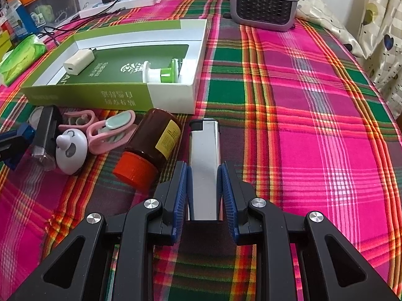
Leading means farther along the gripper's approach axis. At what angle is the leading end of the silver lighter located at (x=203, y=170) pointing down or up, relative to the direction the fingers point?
up by 39°
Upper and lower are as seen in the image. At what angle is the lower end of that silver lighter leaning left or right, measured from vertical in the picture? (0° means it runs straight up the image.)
left by 2°
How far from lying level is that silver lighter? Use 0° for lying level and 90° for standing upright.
4°
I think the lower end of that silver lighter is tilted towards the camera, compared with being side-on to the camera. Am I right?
yes
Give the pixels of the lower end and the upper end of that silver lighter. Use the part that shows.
(x=201, y=221) and (x=205, y=118)
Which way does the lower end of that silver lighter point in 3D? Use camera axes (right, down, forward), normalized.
(-0.05, 0.90, -0.44)
